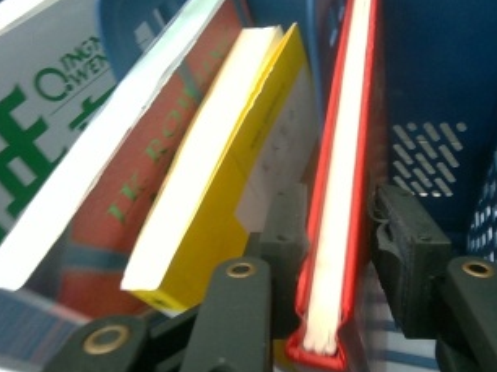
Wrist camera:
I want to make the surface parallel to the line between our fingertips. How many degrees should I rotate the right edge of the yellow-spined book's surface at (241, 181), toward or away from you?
Turn it 68 degrees toward me.

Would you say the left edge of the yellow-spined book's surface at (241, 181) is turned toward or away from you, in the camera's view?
Toward.

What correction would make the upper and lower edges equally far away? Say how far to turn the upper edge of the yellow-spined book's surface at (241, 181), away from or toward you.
Turn it 6 degrees away from me.

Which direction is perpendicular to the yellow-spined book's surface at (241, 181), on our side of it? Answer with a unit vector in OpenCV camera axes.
x=0.85, y=0.06, z=-0.52

